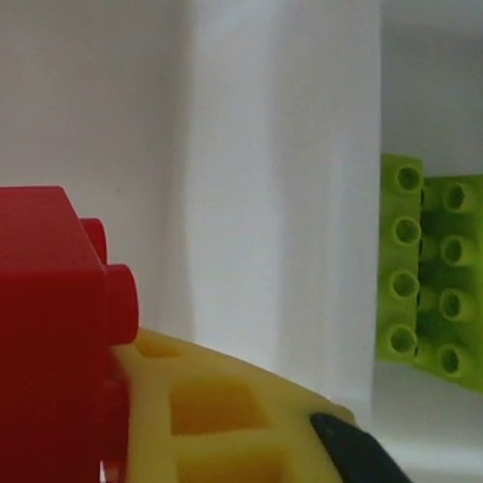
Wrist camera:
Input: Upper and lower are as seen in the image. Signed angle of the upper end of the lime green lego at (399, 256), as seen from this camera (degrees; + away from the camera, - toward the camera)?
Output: -1
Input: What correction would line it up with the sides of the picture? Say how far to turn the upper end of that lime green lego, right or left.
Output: turn it left by 2 degrees
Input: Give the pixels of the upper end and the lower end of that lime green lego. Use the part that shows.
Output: (403, 155) and (394, 362)
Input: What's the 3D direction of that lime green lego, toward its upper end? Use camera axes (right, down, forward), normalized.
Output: x=0.10, y=-0.99, z=-0.02
